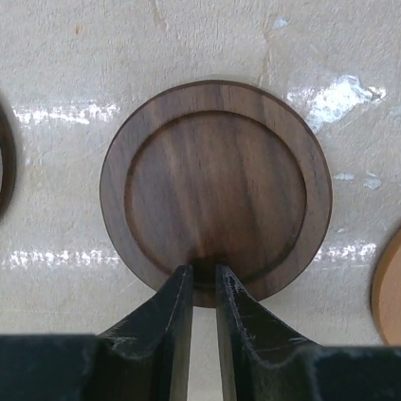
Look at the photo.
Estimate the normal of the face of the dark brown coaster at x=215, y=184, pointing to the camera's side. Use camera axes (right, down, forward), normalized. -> (-0.10, 0.23, -0.97)
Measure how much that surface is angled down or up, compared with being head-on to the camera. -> down by 11°
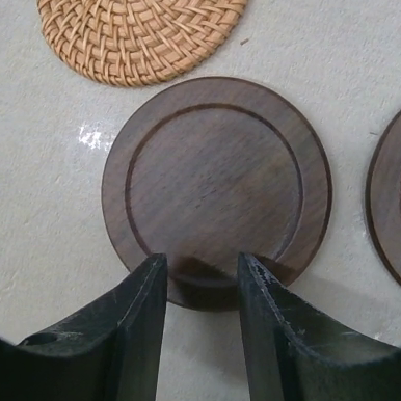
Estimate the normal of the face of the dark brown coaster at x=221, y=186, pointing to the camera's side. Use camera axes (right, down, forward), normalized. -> (-0.26, -0.04, -0.96)
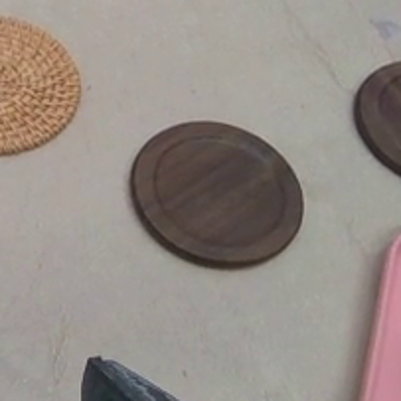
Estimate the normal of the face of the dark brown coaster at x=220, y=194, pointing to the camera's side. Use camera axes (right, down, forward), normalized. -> (0.30, -0.52, -0.80)
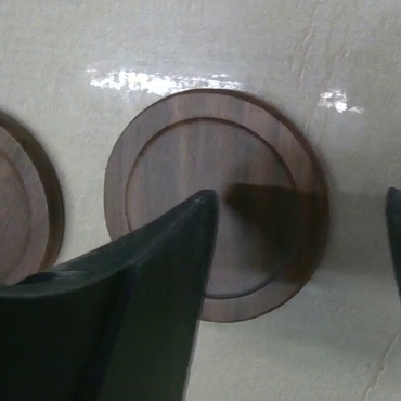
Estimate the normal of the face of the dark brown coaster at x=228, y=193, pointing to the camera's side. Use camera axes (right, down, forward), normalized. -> (-0.41, 0.24, -0.88)
